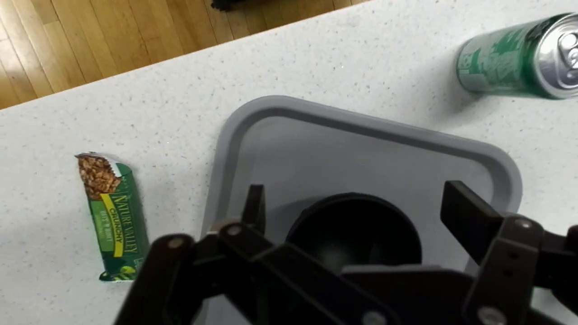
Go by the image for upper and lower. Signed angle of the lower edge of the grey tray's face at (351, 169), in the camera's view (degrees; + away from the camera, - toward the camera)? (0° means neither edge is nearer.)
16
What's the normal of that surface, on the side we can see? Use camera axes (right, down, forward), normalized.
[0.04, 0.24, -0.97]
